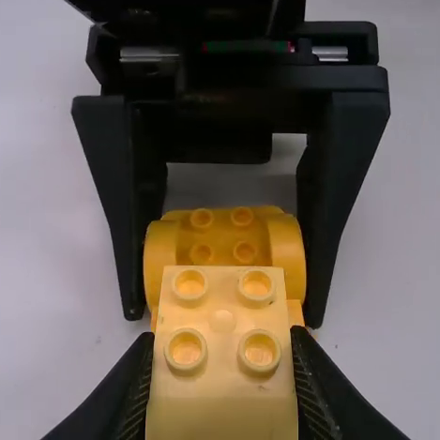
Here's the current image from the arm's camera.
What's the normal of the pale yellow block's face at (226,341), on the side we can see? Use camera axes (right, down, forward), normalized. x=-0.01, y=-0.62, z=-0.78
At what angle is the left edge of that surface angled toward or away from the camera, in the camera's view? toward by 1°
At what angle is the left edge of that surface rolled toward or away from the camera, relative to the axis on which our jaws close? 0°
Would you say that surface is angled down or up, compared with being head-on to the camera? up
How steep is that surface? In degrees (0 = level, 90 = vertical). 3°
